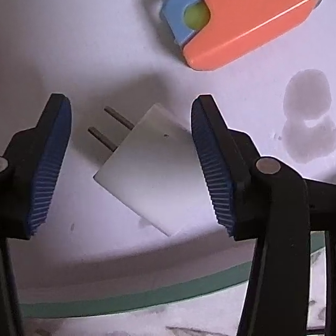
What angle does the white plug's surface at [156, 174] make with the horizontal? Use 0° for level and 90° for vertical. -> 1 degree
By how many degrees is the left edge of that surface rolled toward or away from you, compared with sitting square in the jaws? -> Away by 11 degrees
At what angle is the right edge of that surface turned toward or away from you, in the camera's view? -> Toward by 6 degrees
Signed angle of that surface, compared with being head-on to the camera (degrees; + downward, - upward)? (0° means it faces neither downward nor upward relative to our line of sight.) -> 16
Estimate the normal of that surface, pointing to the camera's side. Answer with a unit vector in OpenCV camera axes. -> x=-0.06, y=0.25, z=-0.96
